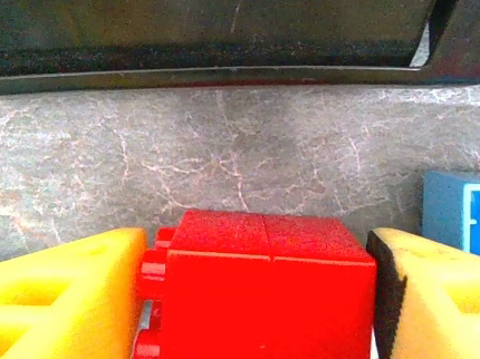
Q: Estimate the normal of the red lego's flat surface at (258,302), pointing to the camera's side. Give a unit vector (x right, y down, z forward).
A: [0.00, 0.17, -0.99]
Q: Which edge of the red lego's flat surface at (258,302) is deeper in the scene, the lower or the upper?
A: Lower
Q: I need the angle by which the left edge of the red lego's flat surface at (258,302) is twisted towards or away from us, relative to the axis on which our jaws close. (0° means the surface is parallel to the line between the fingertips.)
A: 2° towards
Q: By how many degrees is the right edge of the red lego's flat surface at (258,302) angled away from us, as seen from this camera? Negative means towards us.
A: 3
